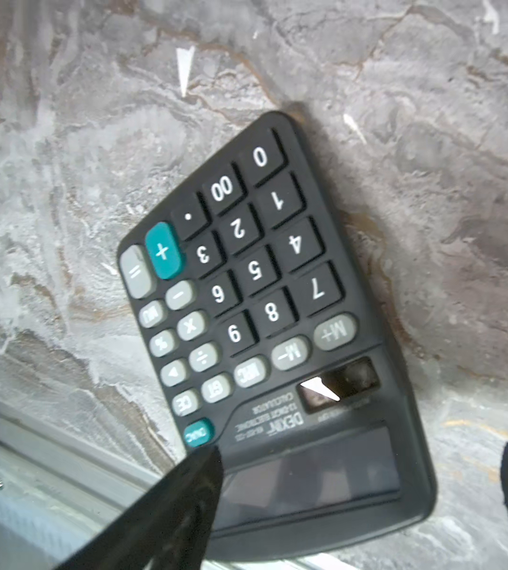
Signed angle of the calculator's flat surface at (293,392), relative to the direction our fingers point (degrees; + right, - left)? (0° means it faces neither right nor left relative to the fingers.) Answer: -20
